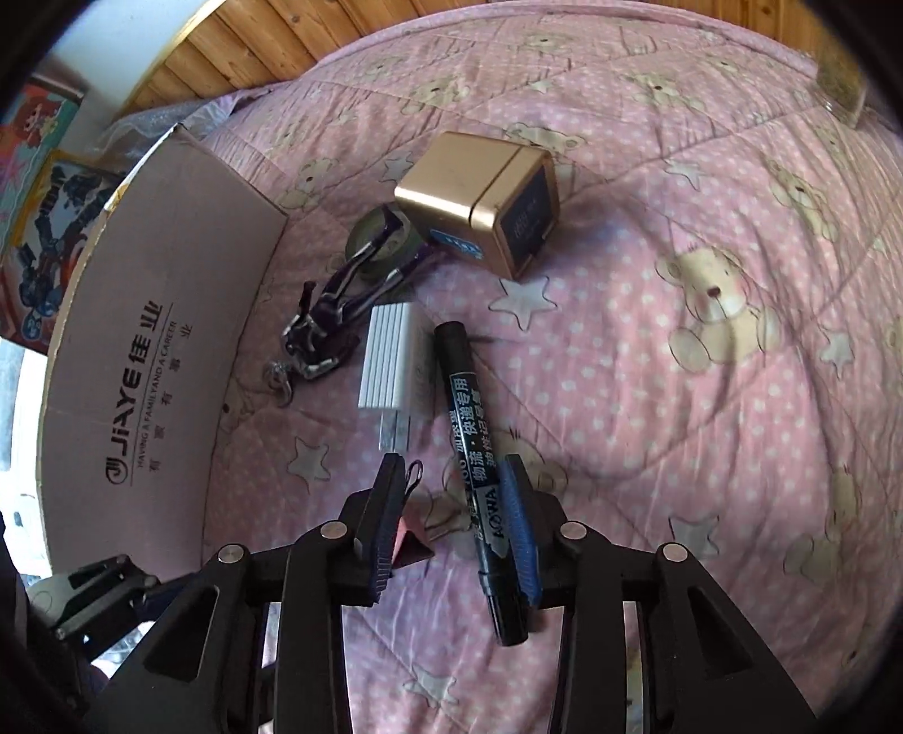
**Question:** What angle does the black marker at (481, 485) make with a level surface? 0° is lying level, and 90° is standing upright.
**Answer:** 2 degrees.

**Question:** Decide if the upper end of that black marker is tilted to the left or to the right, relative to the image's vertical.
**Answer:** Left.

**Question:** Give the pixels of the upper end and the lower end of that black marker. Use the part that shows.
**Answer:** (448, 322) and (511, 645)

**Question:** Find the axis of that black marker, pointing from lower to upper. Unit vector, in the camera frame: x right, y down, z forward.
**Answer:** x=-0.18, y=-0.93, z=0.31

